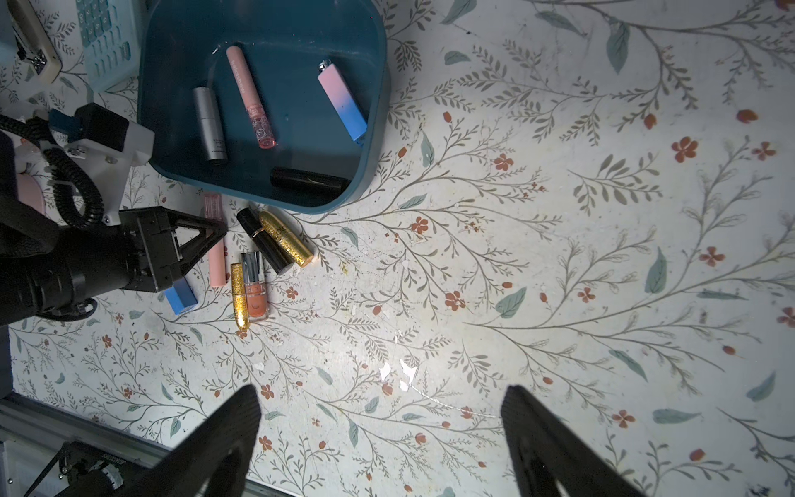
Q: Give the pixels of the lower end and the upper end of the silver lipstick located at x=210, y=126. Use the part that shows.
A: x=218, y=163 and x=202, y=86
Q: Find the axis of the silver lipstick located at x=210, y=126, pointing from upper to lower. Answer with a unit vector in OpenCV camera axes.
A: (0.21, 0.98, 0.06)
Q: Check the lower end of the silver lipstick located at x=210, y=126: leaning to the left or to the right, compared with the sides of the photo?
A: right
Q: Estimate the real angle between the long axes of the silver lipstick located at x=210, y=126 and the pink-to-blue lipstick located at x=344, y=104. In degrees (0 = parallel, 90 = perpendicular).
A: 18°
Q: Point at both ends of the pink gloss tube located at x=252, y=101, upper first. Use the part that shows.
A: x=231, y=46 and x=269, y=149
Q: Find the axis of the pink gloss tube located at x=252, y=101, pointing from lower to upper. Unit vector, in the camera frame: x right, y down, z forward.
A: (-0.36, -0.93, -0.07)
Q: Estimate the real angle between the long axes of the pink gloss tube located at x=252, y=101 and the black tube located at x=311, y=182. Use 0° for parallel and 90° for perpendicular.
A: 60°
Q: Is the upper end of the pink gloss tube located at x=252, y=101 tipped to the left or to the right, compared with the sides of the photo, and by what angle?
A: 20° left
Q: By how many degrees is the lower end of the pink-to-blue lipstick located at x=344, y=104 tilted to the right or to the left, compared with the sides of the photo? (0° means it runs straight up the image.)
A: 29° right
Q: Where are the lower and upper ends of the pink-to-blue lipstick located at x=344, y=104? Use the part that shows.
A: x=365, y=142 and x=321, y=62
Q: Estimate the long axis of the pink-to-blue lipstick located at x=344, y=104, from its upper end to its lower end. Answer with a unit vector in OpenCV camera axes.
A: (0.50, 0.86, 0.08)
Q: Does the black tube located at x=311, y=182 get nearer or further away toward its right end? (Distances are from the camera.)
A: nearer
